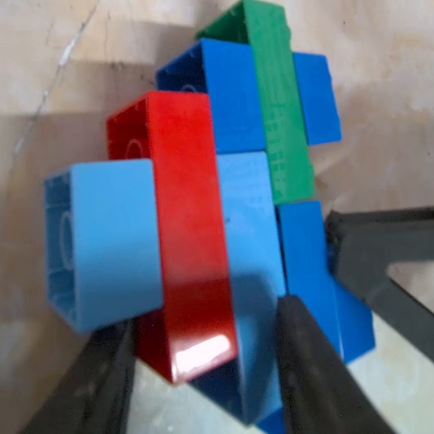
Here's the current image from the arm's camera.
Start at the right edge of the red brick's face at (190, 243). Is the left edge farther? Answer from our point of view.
no
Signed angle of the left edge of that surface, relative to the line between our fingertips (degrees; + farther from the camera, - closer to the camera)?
-31
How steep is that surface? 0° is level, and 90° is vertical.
3 degrees
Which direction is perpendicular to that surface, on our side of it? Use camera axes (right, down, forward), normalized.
(0.54, 0.01, -0.84)
